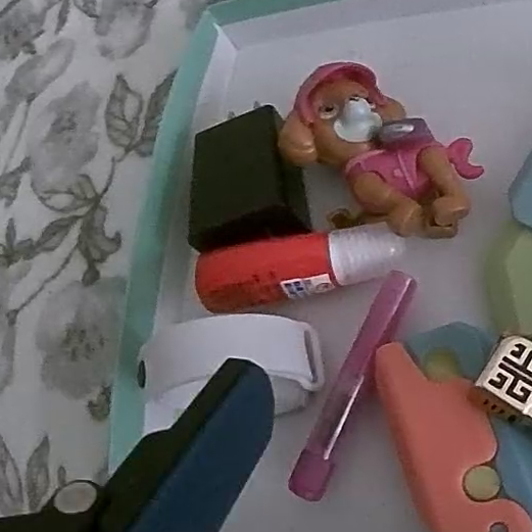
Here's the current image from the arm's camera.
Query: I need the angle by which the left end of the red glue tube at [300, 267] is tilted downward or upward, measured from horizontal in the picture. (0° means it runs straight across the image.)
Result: 11 degrees down
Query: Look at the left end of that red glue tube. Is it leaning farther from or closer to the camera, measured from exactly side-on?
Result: farther
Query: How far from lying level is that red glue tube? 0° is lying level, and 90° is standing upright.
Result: 10 degrees
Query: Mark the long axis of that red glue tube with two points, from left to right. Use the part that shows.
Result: [194, 287] and [406, 246]
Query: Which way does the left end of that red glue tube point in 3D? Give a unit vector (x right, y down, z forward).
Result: x=-0.95, y=0.19, z=0.26
